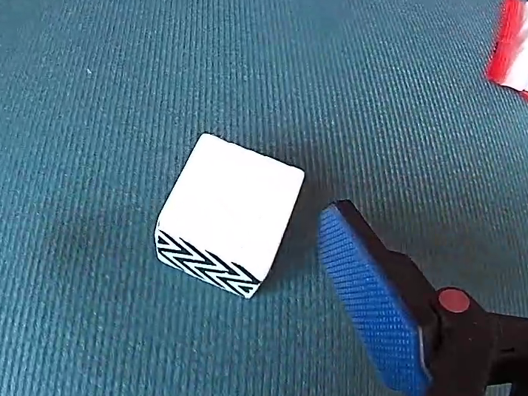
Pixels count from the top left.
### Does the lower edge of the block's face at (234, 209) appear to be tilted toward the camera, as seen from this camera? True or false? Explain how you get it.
Normal (right, down, forward): (0.16, -0.38, -0.91)
Result: True.

